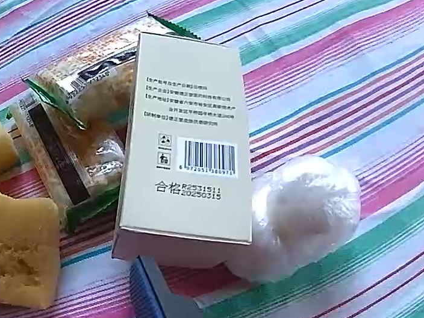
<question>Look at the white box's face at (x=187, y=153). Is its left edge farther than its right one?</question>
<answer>No.</answer>
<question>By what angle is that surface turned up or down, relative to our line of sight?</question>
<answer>29 degrees up.</answer>
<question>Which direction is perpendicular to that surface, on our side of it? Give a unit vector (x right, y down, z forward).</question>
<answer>[0.28, -0.45, -0.85]</answer>
